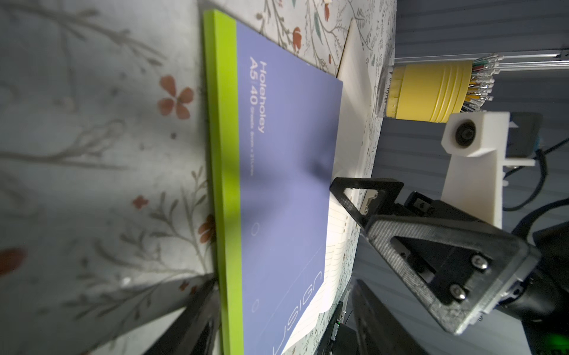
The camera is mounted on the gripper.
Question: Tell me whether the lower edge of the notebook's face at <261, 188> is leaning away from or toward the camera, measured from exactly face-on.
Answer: Away.

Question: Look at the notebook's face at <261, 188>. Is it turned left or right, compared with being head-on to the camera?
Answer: Right.

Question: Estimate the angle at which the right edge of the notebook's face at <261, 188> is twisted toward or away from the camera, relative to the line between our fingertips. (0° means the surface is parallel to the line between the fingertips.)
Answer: Away by 59°.

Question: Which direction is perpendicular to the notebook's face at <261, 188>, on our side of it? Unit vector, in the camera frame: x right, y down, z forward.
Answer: [0.86, 0.19, -0.48]

